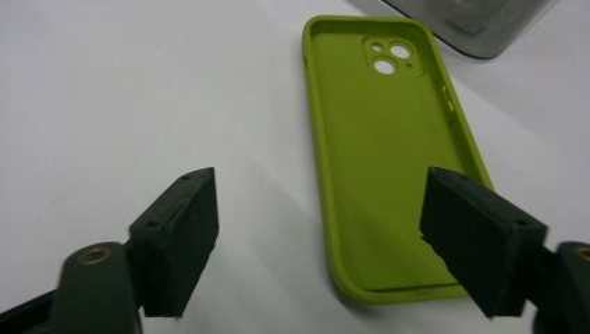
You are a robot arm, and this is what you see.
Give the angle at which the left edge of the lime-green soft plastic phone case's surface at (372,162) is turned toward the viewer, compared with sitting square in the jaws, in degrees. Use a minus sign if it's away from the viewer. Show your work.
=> Normal (right, down, forward): (0.10, -0.43, -0.90)
Line between the fingertips: (1.00, 0.01, 0.01)
Result: 5
